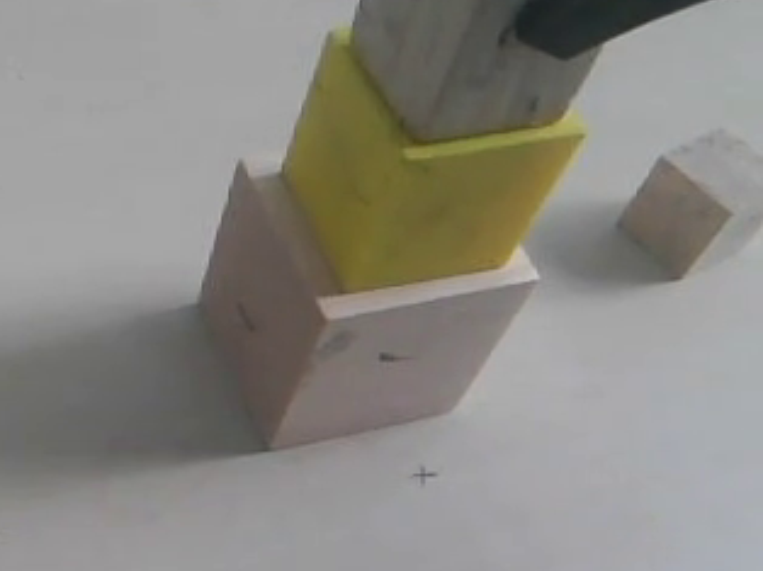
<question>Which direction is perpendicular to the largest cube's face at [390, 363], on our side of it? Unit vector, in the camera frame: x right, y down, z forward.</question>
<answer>(0.42, 0.74, -0.53)</answer>
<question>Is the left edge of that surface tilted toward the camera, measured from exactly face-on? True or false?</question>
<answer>True.</answer>
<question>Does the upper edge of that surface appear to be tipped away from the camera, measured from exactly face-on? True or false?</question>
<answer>False.</answer>
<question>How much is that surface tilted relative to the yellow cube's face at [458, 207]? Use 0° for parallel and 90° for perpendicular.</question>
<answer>3°.</answer>
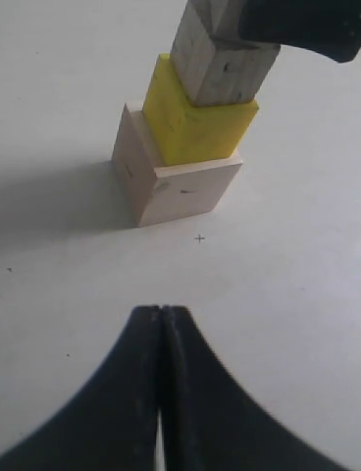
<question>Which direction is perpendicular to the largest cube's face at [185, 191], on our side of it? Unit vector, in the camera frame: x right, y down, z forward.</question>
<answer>(0.37, 0.85, -0.37)</answer>
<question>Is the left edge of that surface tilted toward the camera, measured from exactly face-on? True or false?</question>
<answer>True.</answer>
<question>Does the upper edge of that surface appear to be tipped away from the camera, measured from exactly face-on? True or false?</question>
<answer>False.</answer>
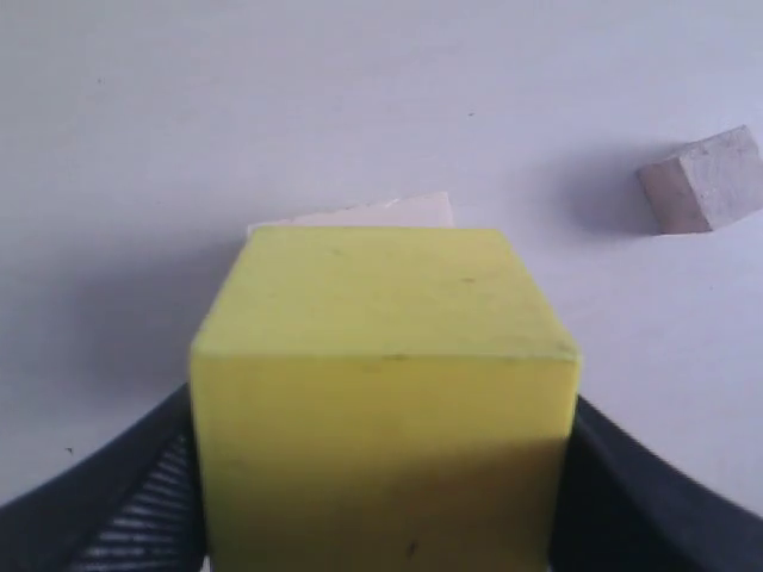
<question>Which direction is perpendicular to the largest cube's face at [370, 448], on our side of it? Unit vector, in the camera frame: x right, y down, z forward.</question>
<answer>(0.04, 0.42, -0.91)</answer>
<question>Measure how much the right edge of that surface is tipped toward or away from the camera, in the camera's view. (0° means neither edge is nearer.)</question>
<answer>2° away from the camera.</answer>
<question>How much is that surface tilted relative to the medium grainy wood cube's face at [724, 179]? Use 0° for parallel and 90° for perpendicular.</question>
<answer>25°.</answer>
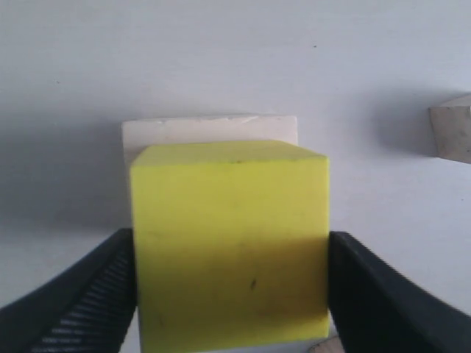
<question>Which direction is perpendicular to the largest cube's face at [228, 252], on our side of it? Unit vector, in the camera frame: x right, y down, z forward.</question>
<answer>(0.15, 0.16, -0.98)</answer>
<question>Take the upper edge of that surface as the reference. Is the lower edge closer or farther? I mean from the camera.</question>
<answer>Farther.</answer>
